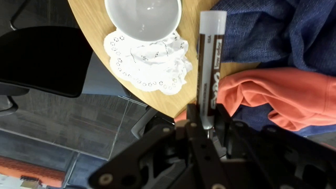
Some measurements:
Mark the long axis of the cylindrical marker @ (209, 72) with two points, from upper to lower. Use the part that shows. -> (213, 10) and (204, 129)
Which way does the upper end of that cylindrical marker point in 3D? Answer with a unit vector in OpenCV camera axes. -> x=0.00, y=-0.93, z=-0.36
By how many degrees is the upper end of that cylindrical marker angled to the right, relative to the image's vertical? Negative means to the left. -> 5
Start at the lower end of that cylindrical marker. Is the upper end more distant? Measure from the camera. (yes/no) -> no
